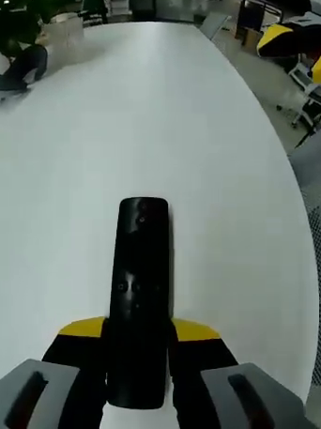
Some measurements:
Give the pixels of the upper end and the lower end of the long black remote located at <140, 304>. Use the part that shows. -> <143, 197> and <137, 408>
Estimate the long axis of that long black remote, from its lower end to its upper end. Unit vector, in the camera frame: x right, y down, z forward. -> [-0.02, -0.89, 0.46]
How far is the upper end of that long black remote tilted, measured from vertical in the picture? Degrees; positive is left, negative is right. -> -2
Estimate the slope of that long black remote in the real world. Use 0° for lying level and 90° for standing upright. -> 0°
